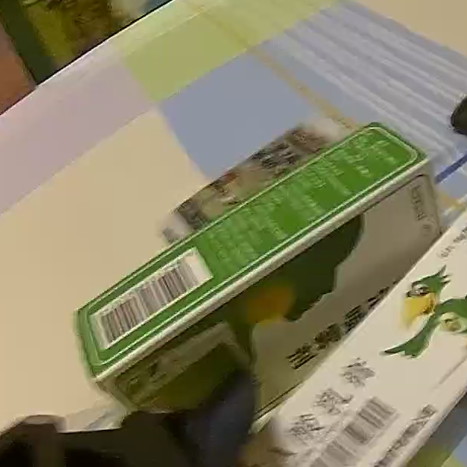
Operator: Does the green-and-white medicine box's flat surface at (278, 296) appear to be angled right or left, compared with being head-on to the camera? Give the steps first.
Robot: Normal (right, down, forward): x=0.36, y=0.47, z=-0.81
Result: right
